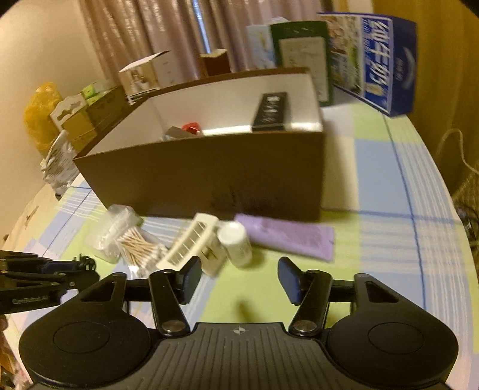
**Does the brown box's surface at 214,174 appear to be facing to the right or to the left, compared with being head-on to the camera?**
To the left

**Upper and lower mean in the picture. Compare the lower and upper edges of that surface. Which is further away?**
The lower edge

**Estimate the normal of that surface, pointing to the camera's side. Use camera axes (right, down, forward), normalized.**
(-0.21, 0.71, -0.68)

